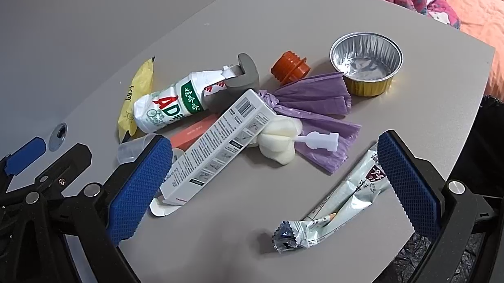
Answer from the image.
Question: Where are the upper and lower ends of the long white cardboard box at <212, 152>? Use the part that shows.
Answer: <263, 99> and <162, 204>

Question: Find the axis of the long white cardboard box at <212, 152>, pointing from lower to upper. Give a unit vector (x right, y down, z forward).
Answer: [0.68, -0.72, -0.15]

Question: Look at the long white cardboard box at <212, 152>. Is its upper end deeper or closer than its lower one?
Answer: closer

